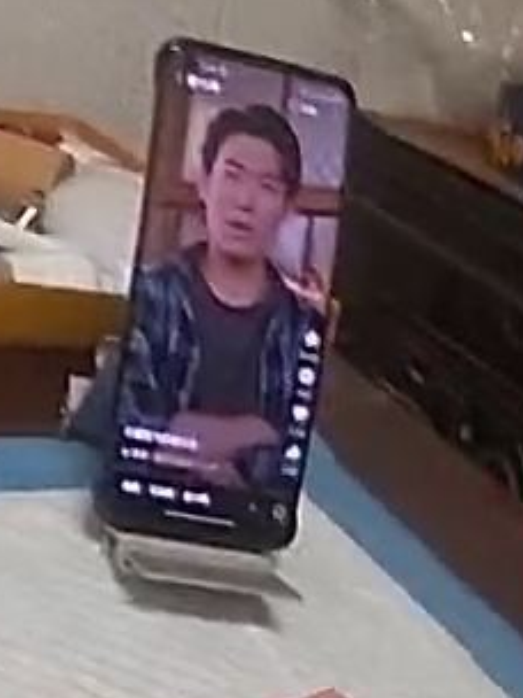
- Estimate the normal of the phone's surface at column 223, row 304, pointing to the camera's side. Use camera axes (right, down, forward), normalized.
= [0.39, 0.02, -0.92]
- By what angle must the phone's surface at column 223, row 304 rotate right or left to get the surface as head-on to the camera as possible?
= turn it 21° left
